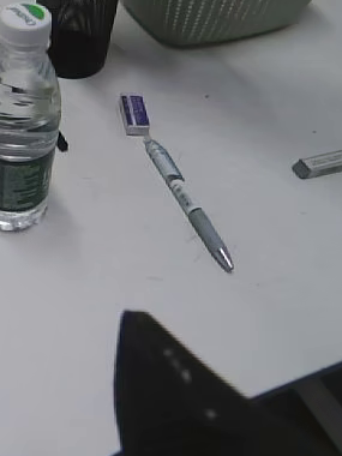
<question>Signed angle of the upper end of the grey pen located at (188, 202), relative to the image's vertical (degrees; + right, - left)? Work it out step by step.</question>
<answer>Ends: upper (146, 136); lower (231, 272)
Result: -32</answer>
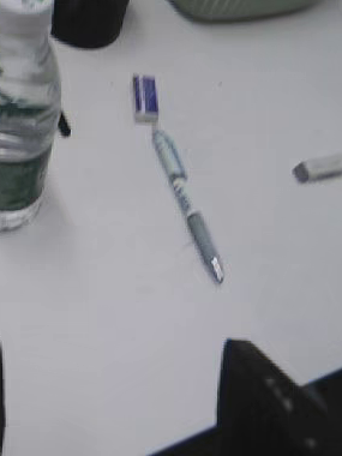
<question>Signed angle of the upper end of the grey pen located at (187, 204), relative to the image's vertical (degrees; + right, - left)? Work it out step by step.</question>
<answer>Ends: upper (155, 125); lower (220, 283)
Result: -22</answer>
